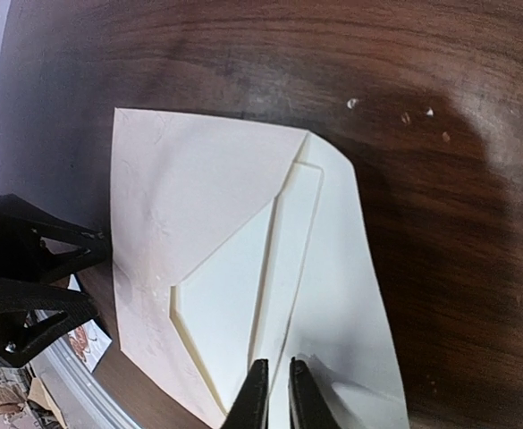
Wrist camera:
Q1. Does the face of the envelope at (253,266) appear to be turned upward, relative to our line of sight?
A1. No.

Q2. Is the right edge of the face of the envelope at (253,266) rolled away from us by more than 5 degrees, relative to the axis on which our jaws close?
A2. No.

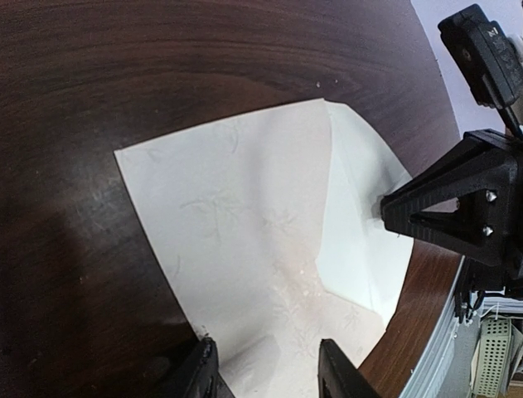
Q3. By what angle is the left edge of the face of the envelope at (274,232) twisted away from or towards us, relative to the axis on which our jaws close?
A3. Towards us by 37 degrees.

